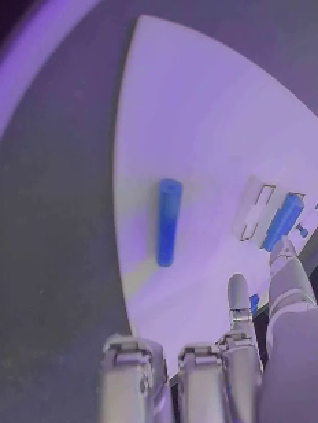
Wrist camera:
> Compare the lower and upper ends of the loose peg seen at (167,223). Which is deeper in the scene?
the lower end
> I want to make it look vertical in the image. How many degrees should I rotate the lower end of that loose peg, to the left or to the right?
turn it 6 deg to the right
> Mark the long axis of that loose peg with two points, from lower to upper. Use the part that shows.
(164,266) and (173,179)
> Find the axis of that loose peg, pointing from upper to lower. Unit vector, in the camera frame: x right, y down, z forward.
x=-0.06, y=0.83, z=0.56
